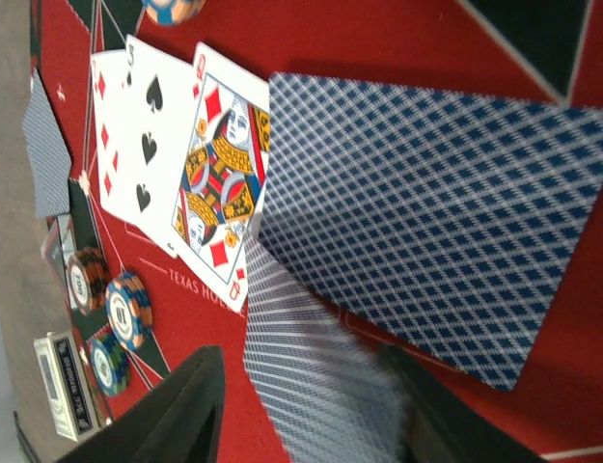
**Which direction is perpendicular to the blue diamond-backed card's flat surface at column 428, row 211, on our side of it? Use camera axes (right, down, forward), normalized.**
x=-0.65, y=0.18, z=-0.74

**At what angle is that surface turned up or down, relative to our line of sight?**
9° down.

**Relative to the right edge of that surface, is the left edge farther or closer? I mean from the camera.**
Farther.

